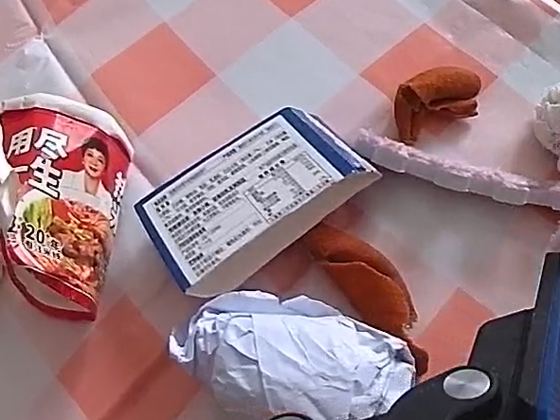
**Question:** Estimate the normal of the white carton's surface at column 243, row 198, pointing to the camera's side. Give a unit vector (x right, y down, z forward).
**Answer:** [-0.24, -0.61, -0.75]

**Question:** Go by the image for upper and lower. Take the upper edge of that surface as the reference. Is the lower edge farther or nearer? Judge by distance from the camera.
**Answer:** nearer

